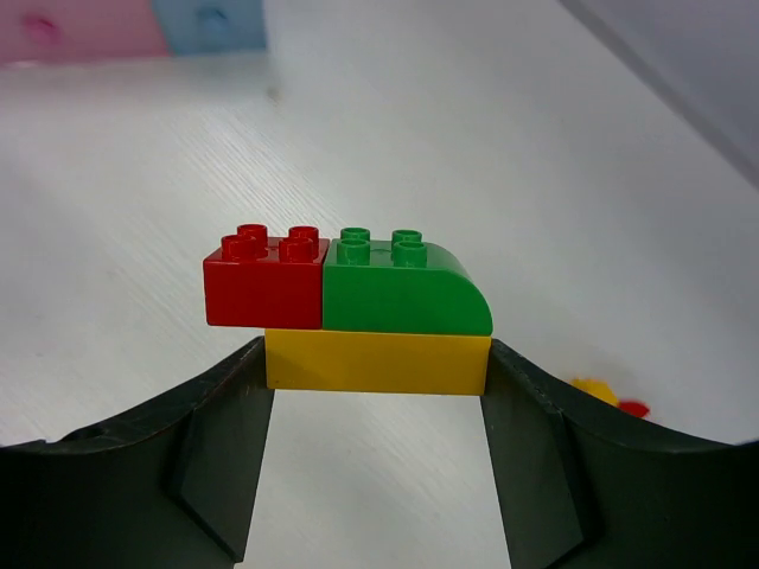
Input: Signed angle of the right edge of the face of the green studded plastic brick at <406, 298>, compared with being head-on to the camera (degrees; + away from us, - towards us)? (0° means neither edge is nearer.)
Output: 5
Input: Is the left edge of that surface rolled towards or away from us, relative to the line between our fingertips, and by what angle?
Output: 2 deg towards
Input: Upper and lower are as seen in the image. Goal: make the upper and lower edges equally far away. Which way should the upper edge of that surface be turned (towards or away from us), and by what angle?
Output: turn it 18 deg away from us
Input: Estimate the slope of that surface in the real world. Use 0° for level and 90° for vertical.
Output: 28 deg
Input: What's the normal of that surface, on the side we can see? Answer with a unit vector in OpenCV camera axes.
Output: x=0.03, y=0.29, z=-0.96
